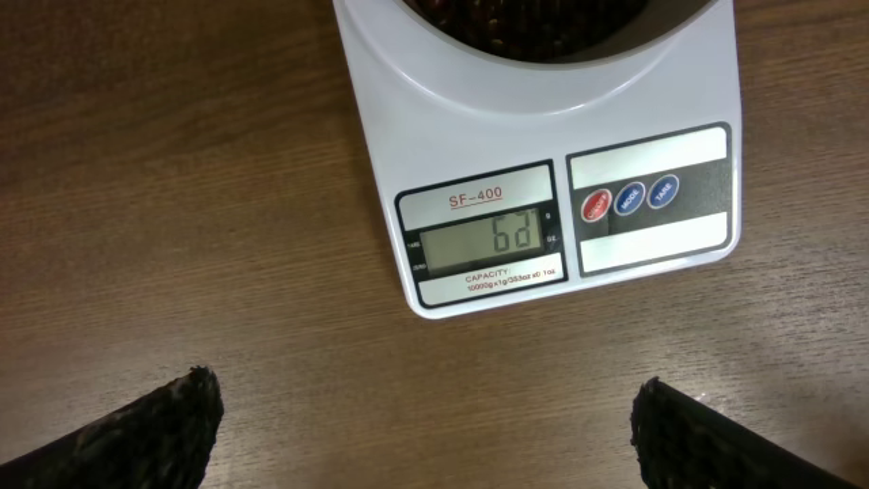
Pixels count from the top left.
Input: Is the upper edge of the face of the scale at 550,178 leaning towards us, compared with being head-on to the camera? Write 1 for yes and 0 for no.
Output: 1
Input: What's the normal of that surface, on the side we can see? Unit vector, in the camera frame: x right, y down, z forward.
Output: x=0.01, y=0.30, z=-0.95
